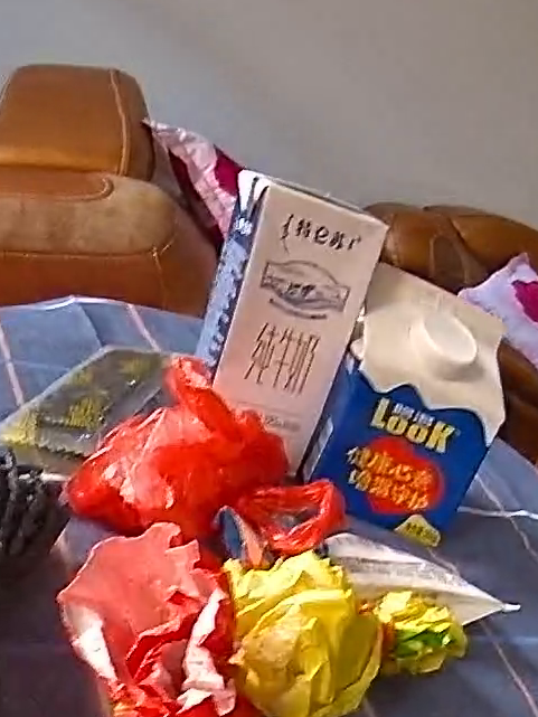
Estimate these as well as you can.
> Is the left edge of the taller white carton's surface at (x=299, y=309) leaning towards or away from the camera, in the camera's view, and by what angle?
Towards by 18 degrees.
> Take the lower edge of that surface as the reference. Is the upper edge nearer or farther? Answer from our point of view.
Nearer.
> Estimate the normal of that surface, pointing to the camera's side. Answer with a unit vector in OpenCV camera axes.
[0.26, 0.37, -0.89]
